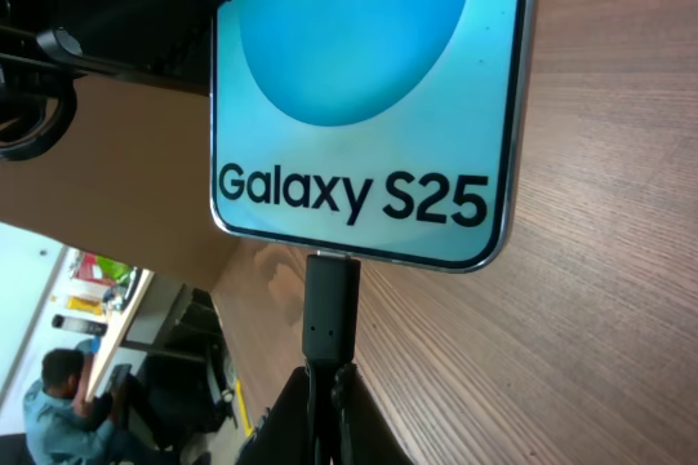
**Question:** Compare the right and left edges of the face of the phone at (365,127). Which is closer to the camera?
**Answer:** Right

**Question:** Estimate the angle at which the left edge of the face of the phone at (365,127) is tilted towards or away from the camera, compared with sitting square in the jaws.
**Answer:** 31° away

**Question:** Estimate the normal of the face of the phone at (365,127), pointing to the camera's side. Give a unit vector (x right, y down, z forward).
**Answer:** (-0.48, 0.11, -0.87)

